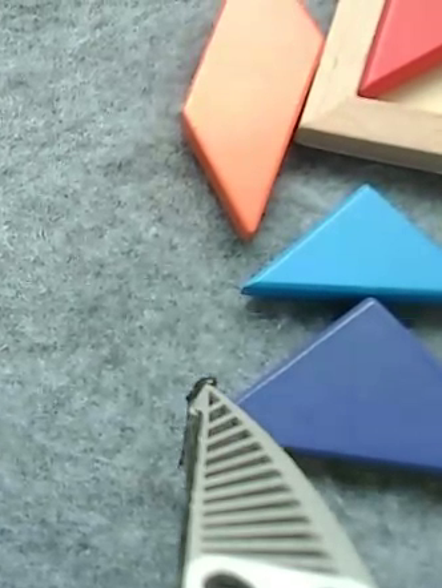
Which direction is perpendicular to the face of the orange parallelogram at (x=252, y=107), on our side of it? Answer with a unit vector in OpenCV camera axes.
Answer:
x=0.10, y=-0.20, z=-0.97
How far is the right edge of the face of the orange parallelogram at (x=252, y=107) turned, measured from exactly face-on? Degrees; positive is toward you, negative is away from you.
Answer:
-8
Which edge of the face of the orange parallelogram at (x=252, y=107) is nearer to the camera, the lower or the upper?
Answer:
Lower.
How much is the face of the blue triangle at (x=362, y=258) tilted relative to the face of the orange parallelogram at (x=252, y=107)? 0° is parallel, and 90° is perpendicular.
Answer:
2°.
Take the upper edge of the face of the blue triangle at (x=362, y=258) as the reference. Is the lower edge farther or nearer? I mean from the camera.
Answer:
Nearer.
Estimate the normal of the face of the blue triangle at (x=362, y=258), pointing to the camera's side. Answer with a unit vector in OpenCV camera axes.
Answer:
x=0.07, y=-0.23, z=-0.97
